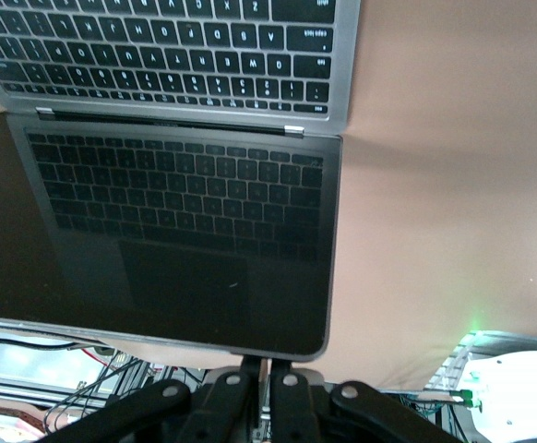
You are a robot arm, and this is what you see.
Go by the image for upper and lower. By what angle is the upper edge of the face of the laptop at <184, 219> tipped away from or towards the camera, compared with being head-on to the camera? away from the camera by 45 degrees
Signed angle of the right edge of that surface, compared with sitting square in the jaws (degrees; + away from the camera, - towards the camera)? 1
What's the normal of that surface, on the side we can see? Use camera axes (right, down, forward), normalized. x=-0.04, y=-0.69, z=-0.72
